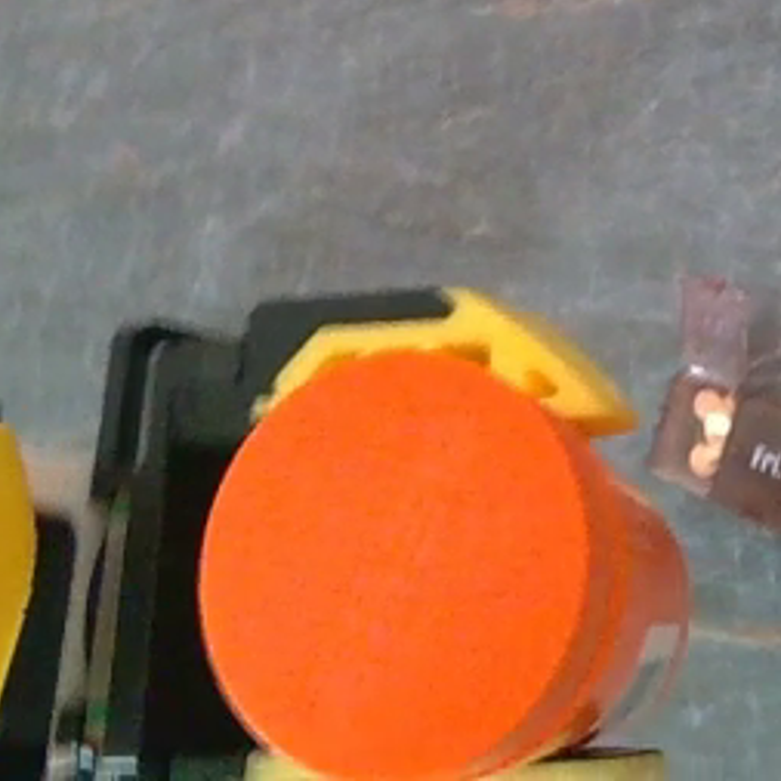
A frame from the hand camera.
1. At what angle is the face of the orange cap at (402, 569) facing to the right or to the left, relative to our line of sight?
12 degrees left.
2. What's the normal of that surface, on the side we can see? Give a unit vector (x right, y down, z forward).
[-0.22, -0.21, -0.95]
